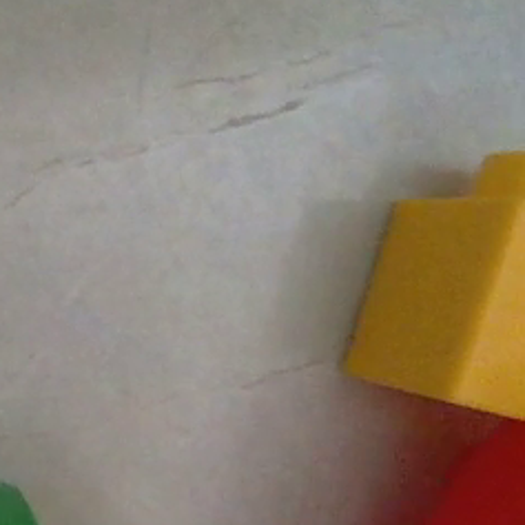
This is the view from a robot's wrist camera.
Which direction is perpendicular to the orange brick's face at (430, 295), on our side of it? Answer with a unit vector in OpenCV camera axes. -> [-0.82, -0.22, -0.54]
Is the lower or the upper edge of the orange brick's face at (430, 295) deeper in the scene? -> The upper edge
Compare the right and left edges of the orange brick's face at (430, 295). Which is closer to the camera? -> The right edge
